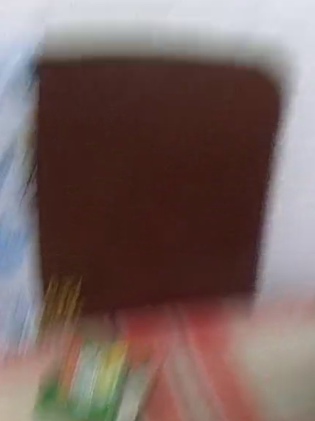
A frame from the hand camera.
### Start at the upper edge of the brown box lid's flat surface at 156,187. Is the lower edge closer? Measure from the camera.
no

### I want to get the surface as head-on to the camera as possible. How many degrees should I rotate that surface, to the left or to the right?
turn it 13° left

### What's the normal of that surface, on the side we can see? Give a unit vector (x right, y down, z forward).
[0.23, 0.22, -0.95]

